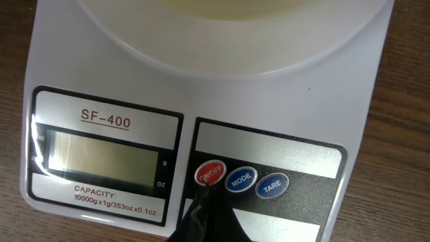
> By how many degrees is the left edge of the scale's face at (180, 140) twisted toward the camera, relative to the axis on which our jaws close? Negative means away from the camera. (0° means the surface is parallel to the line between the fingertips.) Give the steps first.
Normal (right, down, forward): (-0.04, 0.14, -0.99)
Line between the fingertips: (1.00, 0.01, 0.00)
Result: -2
